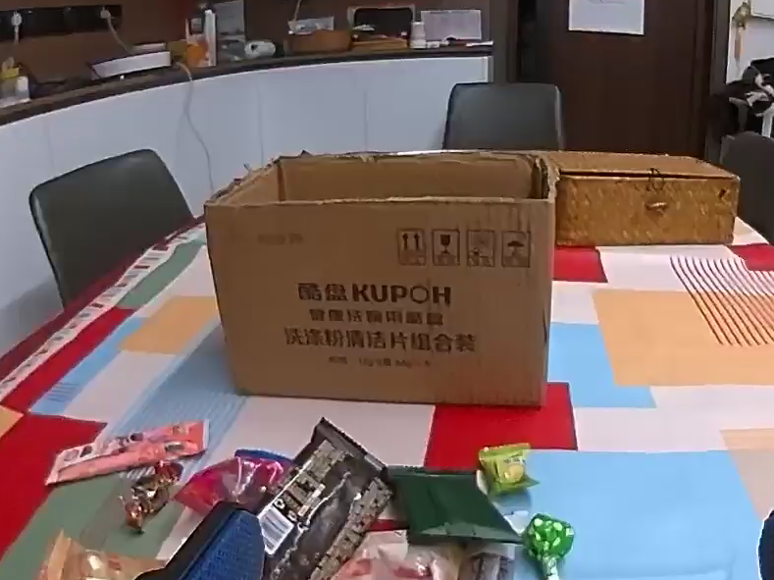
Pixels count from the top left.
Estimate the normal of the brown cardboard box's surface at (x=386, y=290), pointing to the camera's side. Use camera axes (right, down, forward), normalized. (-0.21, 0.42, -0.88)
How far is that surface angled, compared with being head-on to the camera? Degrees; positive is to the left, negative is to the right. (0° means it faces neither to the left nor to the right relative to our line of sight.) 14
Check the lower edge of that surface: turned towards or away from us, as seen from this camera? away
